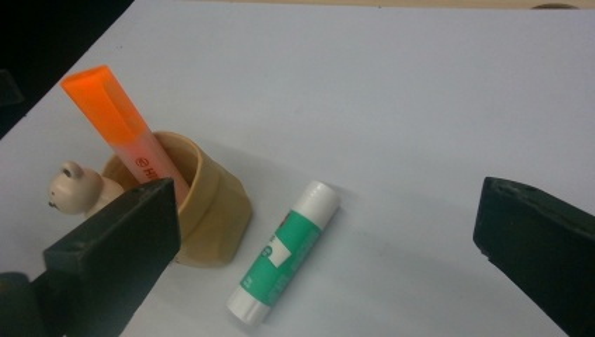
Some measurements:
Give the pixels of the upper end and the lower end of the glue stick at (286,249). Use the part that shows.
(328,187) and (240,319)
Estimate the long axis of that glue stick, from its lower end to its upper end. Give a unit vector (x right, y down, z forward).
(0.56, -0.79, 0.26)
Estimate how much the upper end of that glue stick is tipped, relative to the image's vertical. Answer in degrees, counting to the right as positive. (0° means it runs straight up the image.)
34
